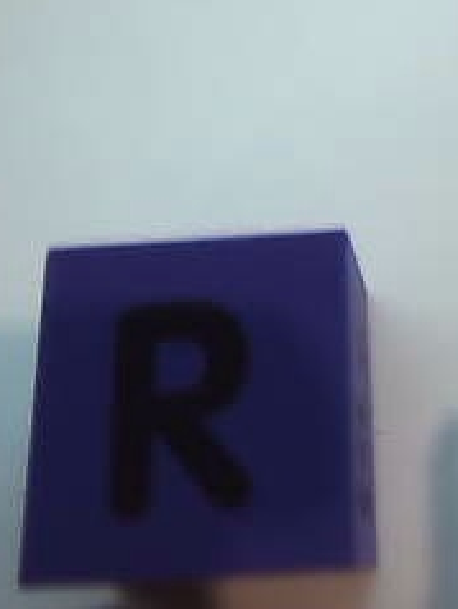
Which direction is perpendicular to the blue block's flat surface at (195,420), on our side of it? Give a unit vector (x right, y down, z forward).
[-0.16, -0.16, -0.97]
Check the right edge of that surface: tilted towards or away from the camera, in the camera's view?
towards the camera
